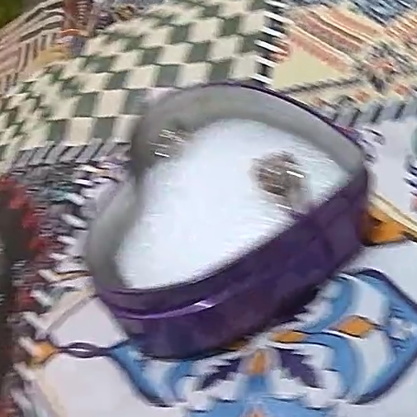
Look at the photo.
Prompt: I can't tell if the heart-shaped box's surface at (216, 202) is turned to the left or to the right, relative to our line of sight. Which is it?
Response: left

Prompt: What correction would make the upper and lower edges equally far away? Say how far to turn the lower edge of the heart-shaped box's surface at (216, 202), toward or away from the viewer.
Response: turn it away from the viewer by 47°

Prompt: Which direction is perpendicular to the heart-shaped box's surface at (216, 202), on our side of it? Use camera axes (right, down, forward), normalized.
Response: [-0.33, -0.69, -0.65]

